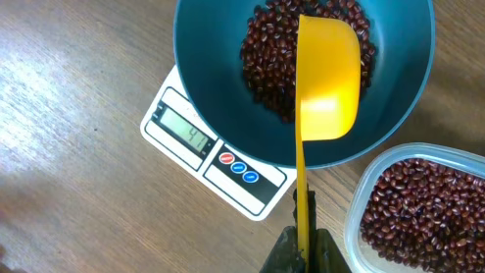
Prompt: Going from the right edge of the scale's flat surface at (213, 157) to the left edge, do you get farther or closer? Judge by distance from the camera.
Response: Farther

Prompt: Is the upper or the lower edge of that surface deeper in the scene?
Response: Lower

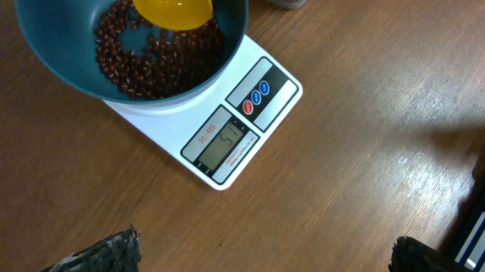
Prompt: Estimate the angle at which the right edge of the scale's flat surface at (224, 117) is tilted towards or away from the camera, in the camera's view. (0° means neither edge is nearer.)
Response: 4 degrees away

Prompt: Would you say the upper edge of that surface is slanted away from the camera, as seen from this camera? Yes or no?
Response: Yes

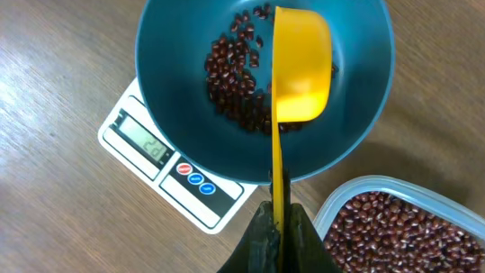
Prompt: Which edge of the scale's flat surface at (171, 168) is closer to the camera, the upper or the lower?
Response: Upper

